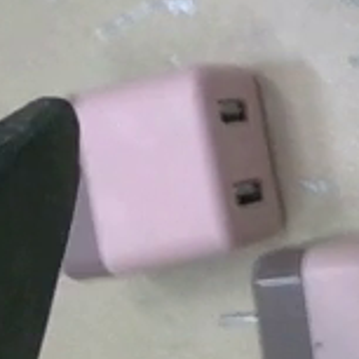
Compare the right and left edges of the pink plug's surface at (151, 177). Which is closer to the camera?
right
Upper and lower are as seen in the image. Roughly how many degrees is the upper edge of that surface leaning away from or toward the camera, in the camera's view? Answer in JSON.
{"direction": "toward", "degrees": 7}
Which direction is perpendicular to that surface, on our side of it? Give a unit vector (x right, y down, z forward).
(-0.52, 0.11, -0.85)
